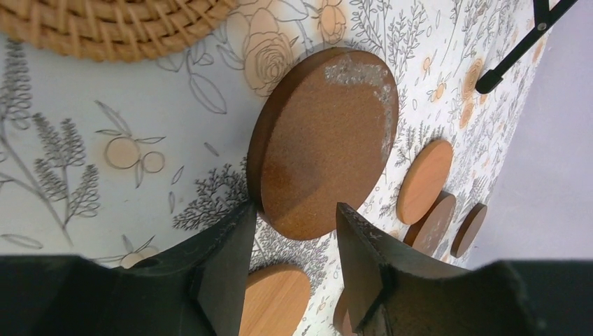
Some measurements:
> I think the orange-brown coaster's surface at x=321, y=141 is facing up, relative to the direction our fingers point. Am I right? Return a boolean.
true
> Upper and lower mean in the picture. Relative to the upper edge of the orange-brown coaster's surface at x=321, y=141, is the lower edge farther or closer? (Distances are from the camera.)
farther
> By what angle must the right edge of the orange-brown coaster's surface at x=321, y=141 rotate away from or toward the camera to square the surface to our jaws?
turn it 40 degrees toward the camera
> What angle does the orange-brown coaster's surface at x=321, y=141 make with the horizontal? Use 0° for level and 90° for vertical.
2 degrees
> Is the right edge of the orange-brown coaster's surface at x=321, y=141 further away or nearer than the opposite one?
further away
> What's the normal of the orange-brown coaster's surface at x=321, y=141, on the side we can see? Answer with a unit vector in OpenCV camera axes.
[0.64, 0.37, -0.67]
